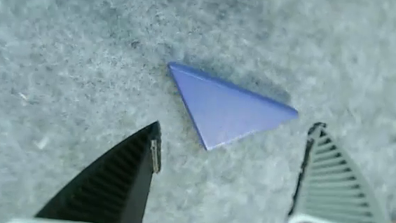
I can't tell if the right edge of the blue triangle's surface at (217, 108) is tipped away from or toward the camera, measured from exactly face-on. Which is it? Away.
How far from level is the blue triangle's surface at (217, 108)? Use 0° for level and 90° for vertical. 3°.
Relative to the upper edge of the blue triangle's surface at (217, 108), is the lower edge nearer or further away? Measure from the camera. Further away.
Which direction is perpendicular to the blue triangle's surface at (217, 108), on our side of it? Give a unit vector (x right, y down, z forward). x=0.10, y=0.32, z=-0.94
